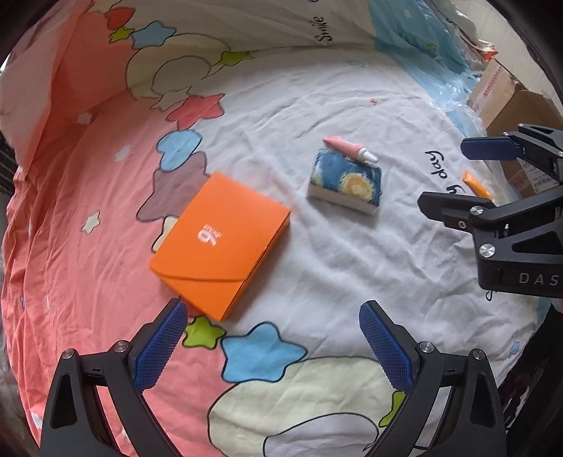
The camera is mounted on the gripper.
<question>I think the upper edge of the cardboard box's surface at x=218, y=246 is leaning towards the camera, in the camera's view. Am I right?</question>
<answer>No</answer>
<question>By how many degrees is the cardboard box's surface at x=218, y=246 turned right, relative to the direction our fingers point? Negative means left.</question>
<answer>-2</answer>
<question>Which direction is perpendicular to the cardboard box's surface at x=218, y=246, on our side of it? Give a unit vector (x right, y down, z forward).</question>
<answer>x=0.01, y=-0.32, z=-0.95</answer>
